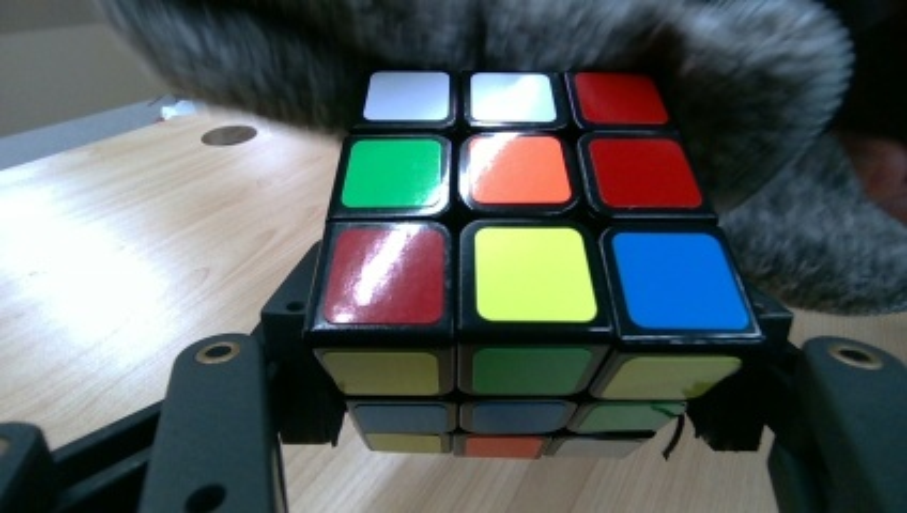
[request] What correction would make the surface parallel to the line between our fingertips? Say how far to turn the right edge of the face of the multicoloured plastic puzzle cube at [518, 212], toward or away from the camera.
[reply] 0 degrees.
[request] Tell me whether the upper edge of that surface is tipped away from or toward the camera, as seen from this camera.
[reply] Away from the camera.
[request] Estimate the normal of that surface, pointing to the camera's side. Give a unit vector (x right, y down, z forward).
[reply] x=0.00, y=-0.52, z=-0.85
